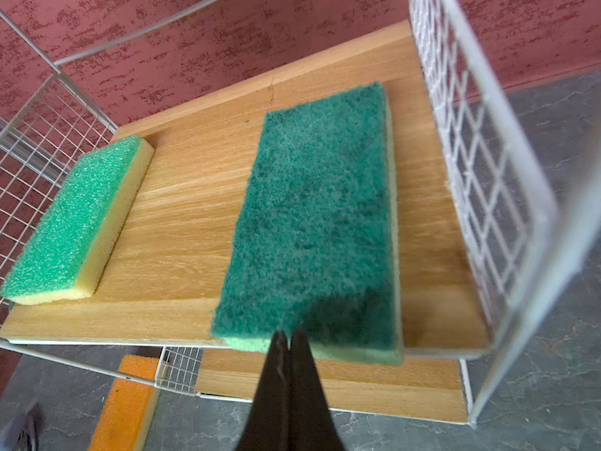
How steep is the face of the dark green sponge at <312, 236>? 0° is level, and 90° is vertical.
1 degree

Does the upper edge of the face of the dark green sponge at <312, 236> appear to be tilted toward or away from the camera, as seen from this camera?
Away from the camera

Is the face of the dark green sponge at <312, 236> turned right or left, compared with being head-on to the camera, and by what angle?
22 degrees left

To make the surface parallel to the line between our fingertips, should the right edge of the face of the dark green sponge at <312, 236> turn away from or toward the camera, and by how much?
Turn it 24 degrees away from the camera

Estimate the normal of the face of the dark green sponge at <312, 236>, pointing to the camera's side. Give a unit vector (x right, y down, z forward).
(-0.37, -0.48, -0.79)

